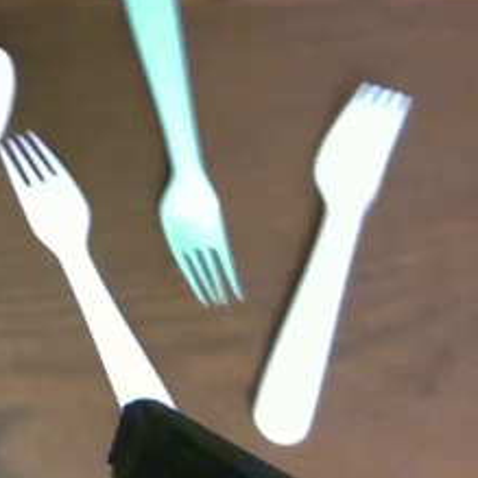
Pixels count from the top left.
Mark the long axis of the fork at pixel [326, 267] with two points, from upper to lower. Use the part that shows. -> [376, 85] and [277, 442]
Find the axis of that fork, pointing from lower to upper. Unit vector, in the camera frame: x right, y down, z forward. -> (0.25, -0.96, 0.16)
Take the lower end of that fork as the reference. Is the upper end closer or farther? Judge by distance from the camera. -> Farther
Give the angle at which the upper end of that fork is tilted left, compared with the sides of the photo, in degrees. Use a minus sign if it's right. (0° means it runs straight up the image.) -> -16
